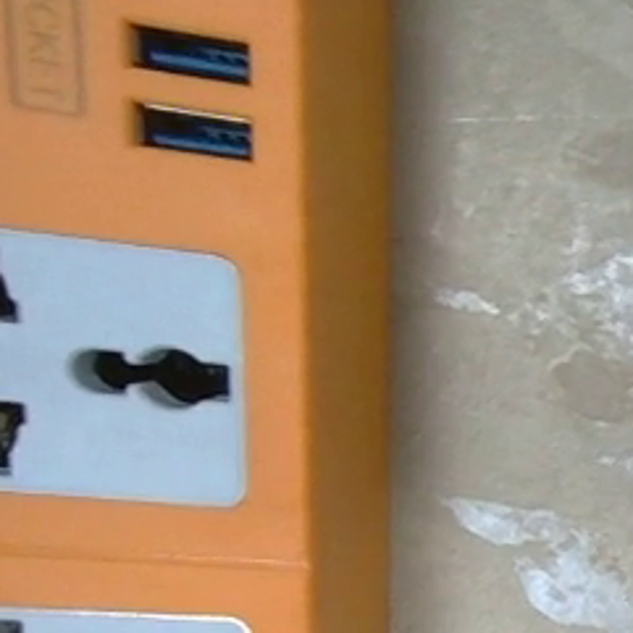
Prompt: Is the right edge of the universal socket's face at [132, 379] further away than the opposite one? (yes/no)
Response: no

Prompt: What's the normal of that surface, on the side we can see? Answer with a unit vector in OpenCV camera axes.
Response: (-0.34, 0.04, -0.94)

